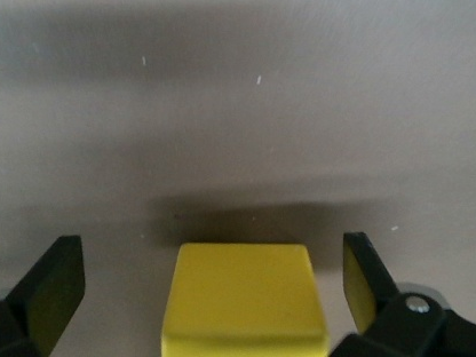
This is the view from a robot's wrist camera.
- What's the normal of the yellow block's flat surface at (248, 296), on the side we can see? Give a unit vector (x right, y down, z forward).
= x=0.01, y=-0.89, z=-0.45
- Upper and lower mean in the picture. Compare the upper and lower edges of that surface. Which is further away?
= upper
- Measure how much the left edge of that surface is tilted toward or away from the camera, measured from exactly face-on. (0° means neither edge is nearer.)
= 2° toward
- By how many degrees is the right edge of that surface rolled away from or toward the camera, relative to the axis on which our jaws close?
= 1° away
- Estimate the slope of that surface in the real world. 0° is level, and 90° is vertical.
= 86°
